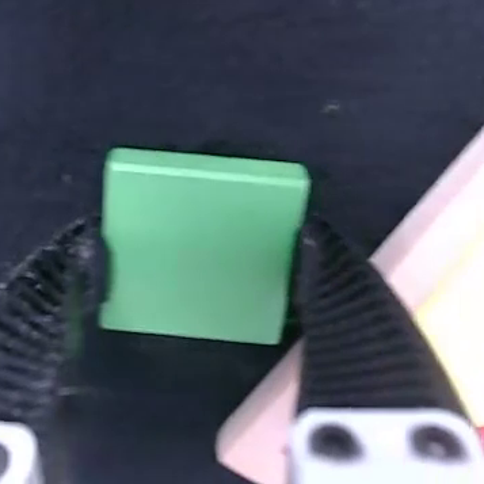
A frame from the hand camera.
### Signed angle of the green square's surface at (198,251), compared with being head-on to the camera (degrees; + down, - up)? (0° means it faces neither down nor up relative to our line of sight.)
35

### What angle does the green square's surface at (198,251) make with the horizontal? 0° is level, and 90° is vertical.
6 degrees

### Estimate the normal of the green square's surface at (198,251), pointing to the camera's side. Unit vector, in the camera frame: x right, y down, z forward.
[0.05, 0.56, -0.82]

